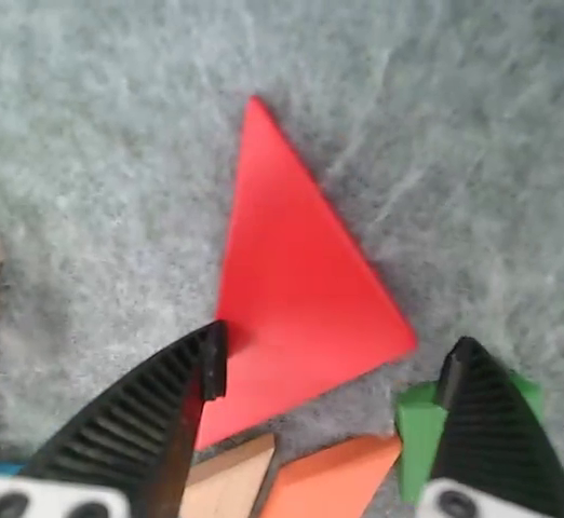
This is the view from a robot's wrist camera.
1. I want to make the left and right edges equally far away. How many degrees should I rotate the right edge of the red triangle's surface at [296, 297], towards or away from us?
Turn it 6° away from us
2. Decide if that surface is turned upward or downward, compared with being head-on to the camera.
Down
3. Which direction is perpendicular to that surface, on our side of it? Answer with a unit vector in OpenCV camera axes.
(-0.12, 0.34, -0.93)
